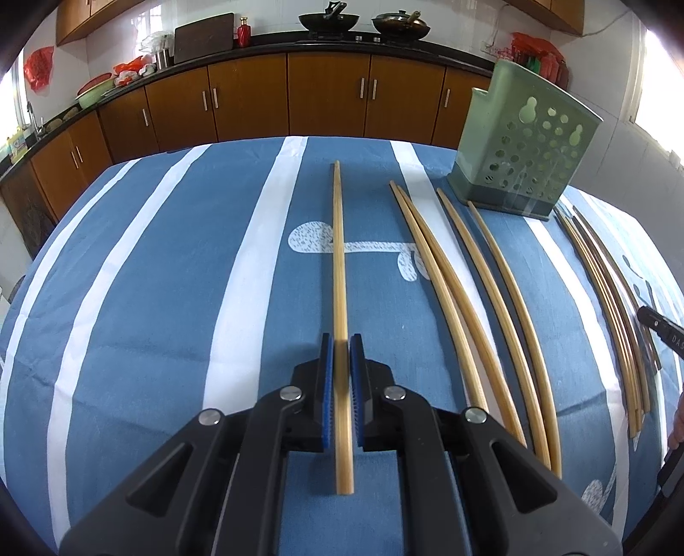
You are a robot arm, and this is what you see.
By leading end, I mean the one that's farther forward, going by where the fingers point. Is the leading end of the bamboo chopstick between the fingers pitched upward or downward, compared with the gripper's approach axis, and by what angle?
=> upward by 35 degrees
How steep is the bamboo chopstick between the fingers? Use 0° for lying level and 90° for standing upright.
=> 1 degree
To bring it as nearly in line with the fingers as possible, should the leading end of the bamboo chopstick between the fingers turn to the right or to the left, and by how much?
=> turn it to the right by 1 degree
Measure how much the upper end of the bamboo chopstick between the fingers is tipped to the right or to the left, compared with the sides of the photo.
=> to the left by 1 degree
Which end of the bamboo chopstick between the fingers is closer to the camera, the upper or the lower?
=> the lower end
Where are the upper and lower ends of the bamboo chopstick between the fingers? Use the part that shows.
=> (336, 161) and (344, 494)
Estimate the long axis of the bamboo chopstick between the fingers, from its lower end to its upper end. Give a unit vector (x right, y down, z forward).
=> (-0.02, -0.77, 0.64)
